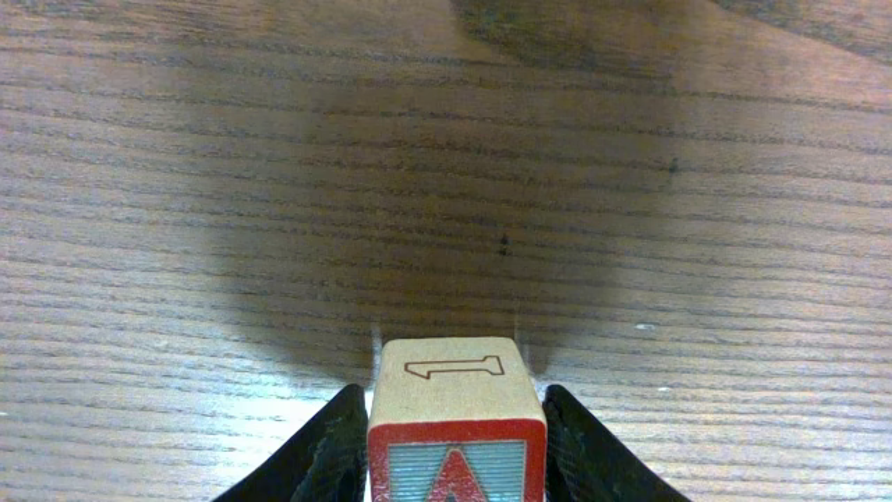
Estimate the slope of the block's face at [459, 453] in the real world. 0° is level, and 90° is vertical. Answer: 2°.
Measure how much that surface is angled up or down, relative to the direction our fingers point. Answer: Up by 13°.
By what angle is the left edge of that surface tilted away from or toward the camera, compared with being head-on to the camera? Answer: Toward by 4°.
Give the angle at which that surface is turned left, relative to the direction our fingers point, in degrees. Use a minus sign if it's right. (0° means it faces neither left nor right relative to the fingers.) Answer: -2
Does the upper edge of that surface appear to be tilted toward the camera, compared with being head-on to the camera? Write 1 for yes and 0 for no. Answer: 1
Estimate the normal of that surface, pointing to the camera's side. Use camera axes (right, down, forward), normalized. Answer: [0.03, 0.23, -0.97]
